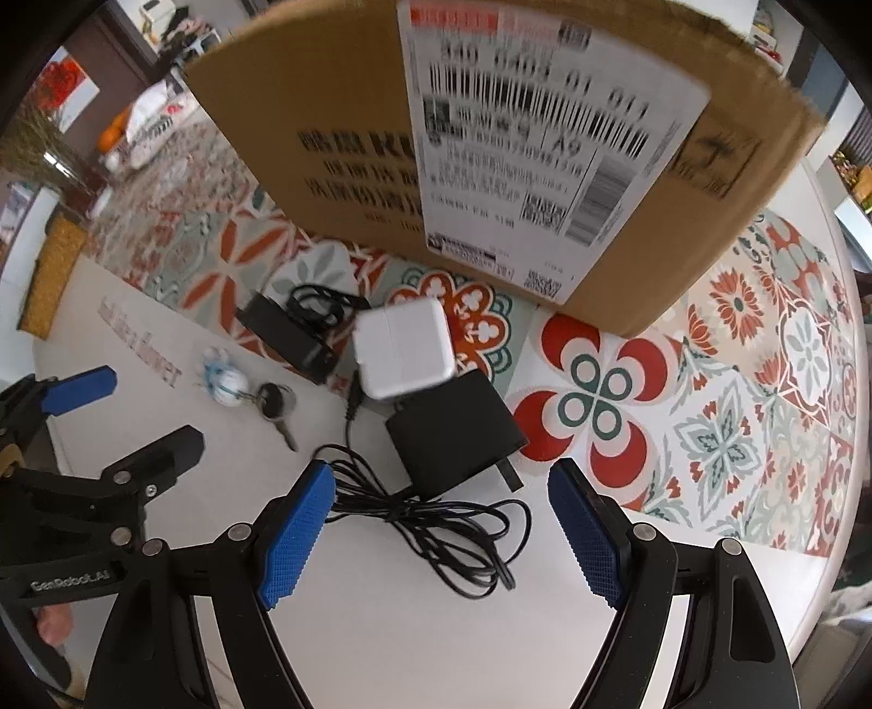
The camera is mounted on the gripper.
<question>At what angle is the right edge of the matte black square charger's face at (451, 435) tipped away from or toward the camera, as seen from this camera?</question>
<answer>3 degrees toward</answer>
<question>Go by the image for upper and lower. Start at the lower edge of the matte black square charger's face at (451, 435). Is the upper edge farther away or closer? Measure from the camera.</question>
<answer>farther away</answer>
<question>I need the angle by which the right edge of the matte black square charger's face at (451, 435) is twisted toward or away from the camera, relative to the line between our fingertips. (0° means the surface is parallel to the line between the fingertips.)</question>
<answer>5 degrees toward</answer>
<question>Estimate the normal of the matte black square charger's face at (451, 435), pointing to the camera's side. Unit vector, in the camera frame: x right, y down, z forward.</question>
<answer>x=-0.09, y=-0.42, z=-0.90</answer>
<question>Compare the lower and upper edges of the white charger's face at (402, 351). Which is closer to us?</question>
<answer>lower</answer>
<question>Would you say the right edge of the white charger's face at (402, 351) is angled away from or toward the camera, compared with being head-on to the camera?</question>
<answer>toward</answer>
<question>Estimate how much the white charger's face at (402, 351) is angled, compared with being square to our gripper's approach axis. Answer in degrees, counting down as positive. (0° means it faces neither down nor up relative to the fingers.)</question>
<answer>-26</answer>
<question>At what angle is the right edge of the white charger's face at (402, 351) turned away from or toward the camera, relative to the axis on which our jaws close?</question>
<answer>6 degrees toward</answer>
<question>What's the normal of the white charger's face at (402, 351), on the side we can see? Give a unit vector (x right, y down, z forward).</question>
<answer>x=-0.12, y=-0.25, z=-0.96</answer>
